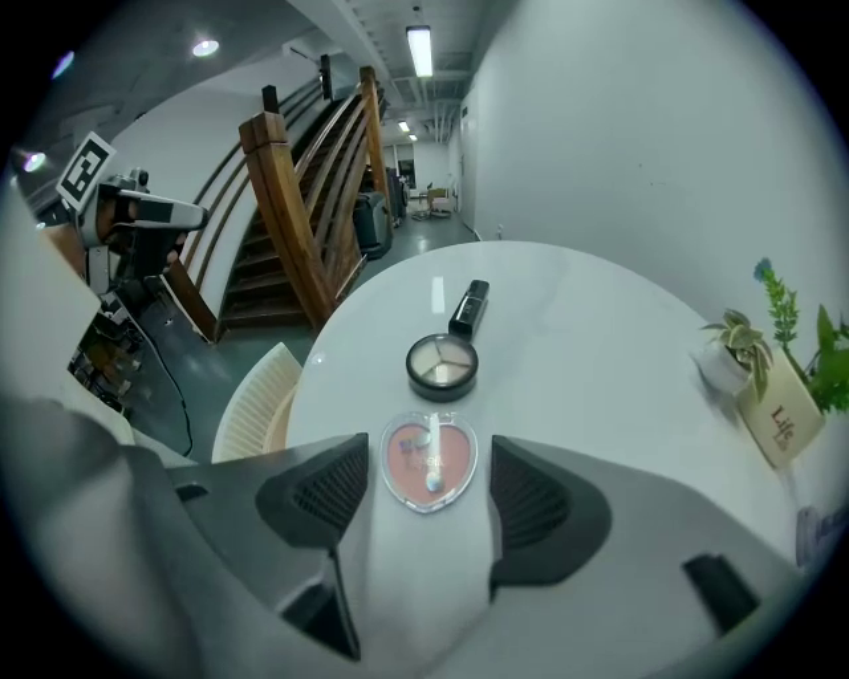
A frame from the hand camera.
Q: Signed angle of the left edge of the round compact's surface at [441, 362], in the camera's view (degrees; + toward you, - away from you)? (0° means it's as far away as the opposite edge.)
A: -2
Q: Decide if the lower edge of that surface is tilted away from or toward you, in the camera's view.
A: Toward me
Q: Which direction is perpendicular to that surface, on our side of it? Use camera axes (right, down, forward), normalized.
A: [-0.09, -0.68, -0.73]
